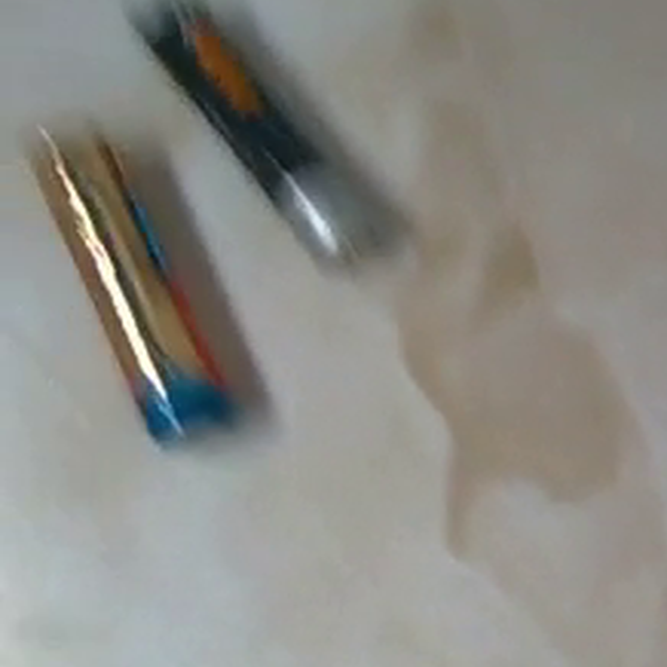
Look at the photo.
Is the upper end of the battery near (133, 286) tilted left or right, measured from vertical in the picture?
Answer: Left.
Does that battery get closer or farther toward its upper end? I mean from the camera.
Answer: Farther.
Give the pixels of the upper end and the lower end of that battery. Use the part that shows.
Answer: (56, 127) and (204, 432)
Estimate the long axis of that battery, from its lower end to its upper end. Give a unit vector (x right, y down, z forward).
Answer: [-0.36, -0.86, 0.35]
